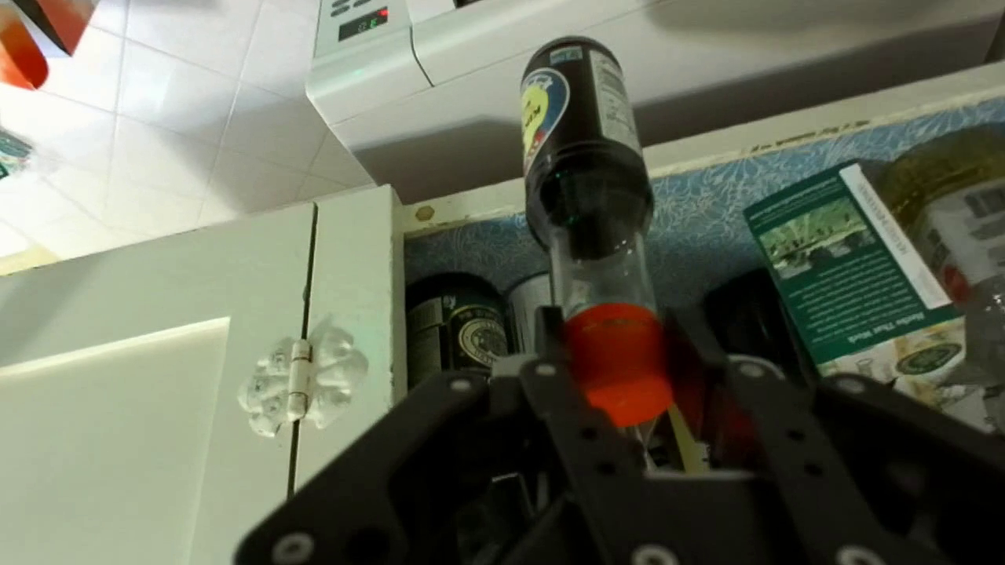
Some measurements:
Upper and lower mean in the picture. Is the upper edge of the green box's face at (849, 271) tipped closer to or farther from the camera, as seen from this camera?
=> Farther
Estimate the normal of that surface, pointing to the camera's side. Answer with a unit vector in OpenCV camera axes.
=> x=-0.57, y=-0.42, z=-0.70
